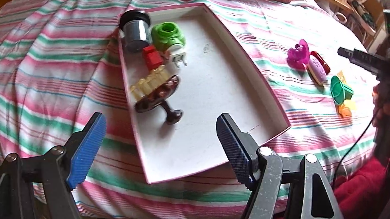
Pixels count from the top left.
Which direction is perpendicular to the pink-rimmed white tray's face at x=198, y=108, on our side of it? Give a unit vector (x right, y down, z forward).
[0.15, -0.44, -0.88]
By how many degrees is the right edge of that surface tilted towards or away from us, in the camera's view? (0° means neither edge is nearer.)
11 degrees away
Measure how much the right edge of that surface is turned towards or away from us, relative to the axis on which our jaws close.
2 degrees towards
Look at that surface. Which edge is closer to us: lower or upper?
Lower
